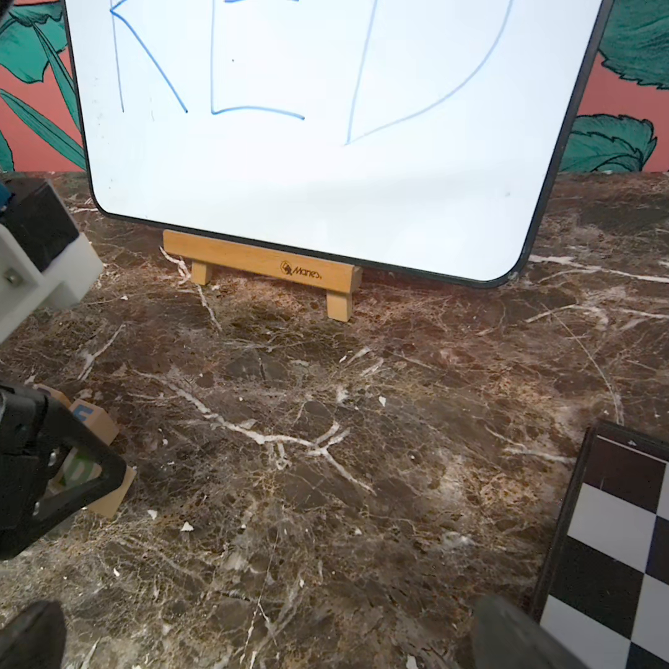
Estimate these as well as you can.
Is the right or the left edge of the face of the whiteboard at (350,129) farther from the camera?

Left

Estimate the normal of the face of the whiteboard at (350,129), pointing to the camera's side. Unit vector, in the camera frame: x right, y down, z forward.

x=-0.37, y=0.33, z=-0.87

